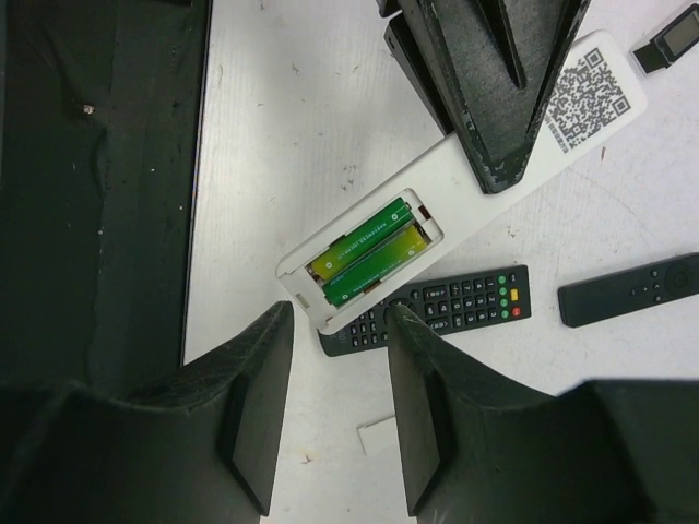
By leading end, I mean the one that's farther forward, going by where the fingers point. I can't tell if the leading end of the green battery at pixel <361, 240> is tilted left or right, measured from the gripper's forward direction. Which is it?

Right

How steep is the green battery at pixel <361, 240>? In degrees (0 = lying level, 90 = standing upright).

11 degrees

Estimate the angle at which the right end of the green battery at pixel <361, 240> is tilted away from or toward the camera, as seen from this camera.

Toward the camera by 4 degrees

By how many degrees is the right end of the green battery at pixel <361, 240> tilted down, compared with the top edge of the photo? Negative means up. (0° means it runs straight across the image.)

-36

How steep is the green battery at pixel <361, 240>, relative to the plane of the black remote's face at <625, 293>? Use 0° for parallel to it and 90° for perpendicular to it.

12 degrees

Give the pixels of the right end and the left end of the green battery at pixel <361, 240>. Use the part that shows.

<408, 206> and <315, 274>

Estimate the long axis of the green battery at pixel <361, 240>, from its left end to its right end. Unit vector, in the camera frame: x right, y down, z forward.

(0.80, -0.58, -0.11)

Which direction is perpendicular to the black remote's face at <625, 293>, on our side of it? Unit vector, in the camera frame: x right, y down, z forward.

(0.11, -0.01, -0.99)

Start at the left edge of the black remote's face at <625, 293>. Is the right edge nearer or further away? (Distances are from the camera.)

Further away

